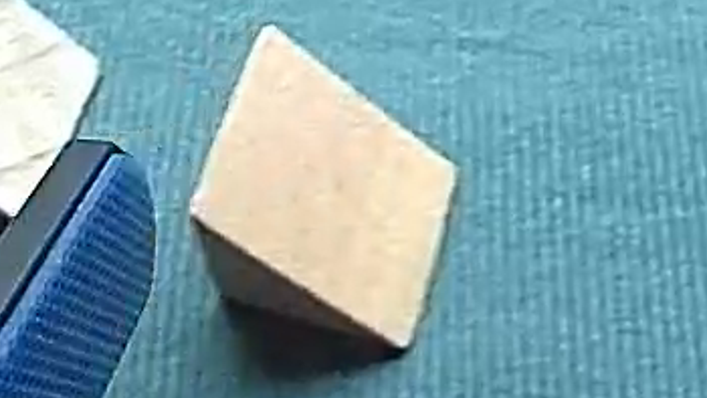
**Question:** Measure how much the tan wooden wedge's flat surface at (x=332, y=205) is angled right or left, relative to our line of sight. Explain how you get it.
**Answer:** Normal (right, down, forward): (0.66, -0.14, -0.73)
Result: right by 41 degrees

